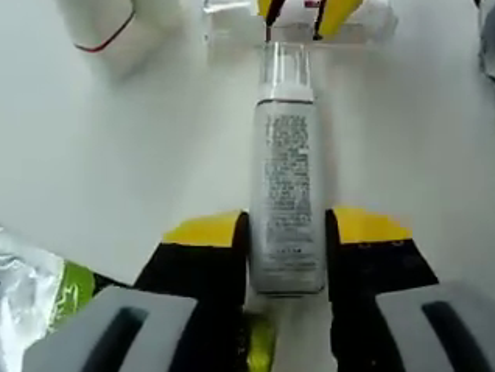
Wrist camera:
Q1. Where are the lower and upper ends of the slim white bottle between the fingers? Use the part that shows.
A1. 287,296 and 284,42

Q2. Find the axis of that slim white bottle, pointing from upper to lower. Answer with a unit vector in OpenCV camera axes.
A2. x=-0.06, y=0.92, z=-0.39

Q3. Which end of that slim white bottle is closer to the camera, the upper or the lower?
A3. lower

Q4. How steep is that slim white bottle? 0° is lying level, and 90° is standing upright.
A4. 2°

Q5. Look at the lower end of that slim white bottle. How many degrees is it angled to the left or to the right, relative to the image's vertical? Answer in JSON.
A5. {"direction": "right", "degrees": 1}

